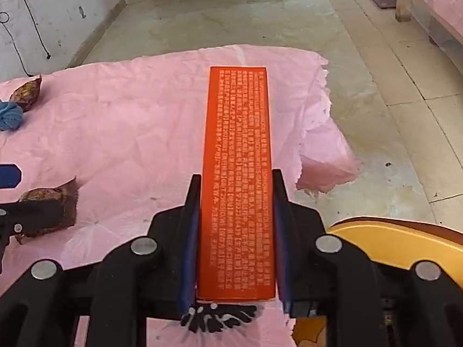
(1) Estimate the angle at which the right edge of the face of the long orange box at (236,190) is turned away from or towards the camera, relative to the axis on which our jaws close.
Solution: 0°
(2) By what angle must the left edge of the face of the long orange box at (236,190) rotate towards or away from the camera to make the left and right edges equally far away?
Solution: Turn it away from the camera by 1°
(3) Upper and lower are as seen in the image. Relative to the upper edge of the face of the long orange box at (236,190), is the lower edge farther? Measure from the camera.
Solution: No
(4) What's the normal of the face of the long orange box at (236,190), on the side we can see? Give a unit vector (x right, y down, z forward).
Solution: x=0.00, y=-0.40, z=-0.92
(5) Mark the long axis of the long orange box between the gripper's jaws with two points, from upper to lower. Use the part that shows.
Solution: (237,66) and (240,303)
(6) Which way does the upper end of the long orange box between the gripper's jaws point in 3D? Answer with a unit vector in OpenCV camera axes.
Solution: x=0.00, y=-0.91, z=0.41
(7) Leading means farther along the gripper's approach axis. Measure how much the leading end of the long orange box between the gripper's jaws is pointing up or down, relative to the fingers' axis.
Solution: Up by 39°
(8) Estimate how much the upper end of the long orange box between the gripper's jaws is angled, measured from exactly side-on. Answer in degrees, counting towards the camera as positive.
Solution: -25
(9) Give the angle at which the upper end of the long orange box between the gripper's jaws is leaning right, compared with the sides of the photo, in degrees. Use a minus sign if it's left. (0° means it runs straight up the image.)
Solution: -1
